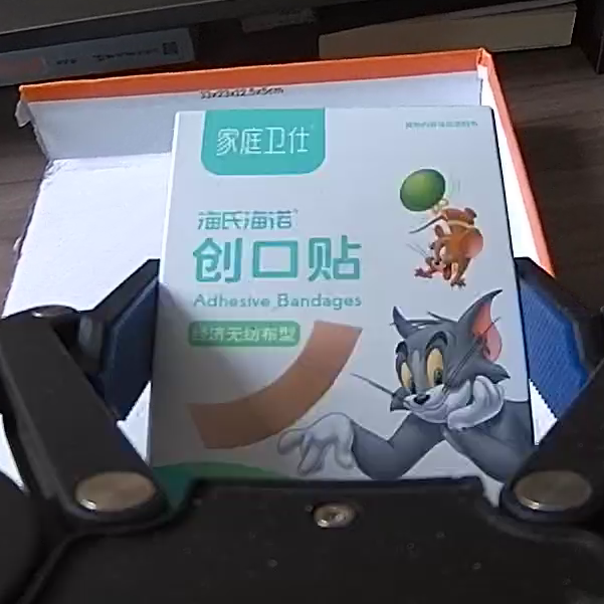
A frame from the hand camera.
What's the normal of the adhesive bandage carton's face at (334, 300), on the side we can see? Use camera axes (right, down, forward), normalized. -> (-0.06, -0.33, -0.94)
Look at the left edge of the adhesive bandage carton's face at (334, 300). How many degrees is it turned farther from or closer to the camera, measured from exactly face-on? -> 1 degree farther.
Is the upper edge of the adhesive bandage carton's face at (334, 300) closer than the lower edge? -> No.
